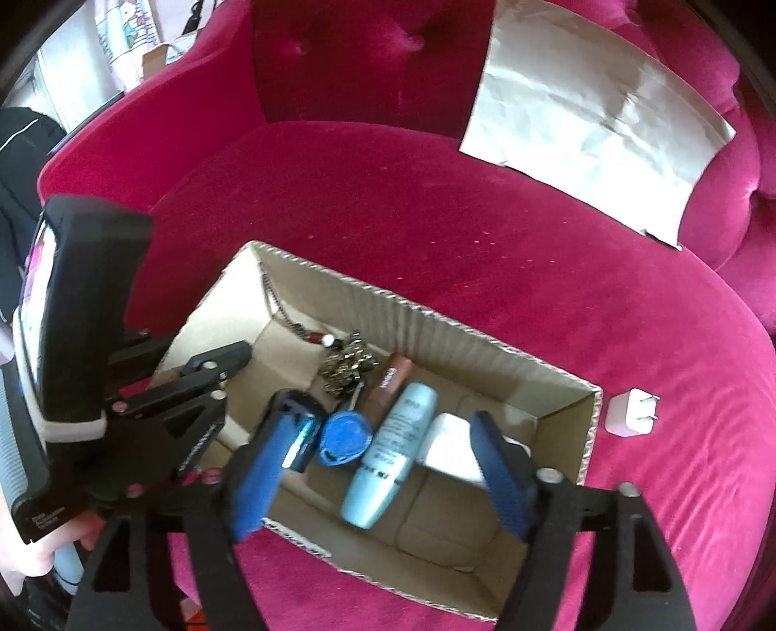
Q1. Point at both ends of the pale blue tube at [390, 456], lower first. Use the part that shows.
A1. [353, 526] and [423, 384]

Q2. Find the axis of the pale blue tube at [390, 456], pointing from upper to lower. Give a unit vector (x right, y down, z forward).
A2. x=-0.43, y=0.78, z=-0.45

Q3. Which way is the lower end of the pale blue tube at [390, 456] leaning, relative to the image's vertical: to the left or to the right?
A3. To the left.

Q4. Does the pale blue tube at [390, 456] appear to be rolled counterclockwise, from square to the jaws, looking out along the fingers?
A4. Nope.

